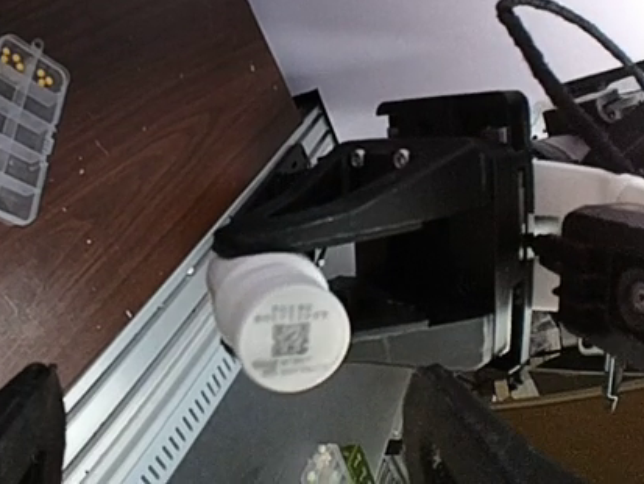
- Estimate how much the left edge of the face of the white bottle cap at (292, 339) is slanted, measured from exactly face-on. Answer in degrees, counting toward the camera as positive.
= 14
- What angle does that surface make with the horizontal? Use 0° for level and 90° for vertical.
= 50 degrees
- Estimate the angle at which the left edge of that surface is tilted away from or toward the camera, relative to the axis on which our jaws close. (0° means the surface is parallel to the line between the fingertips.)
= toward the camera by 7 degrees
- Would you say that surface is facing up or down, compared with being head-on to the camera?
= down
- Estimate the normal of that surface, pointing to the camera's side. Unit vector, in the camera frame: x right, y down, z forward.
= (0.29, 0.20, -0.94)
